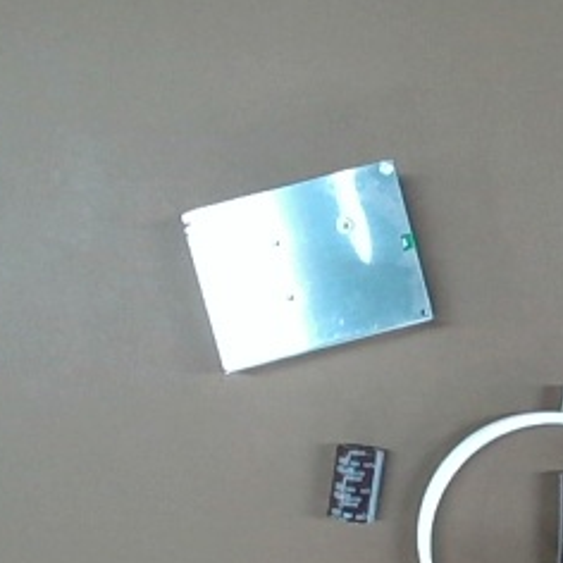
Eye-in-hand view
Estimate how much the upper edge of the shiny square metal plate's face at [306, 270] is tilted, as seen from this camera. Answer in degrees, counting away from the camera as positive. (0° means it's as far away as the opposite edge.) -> 3
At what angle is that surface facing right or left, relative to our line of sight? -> left by 3°
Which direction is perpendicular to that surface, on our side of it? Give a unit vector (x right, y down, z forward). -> (-0.09, -0.04, -1.00)
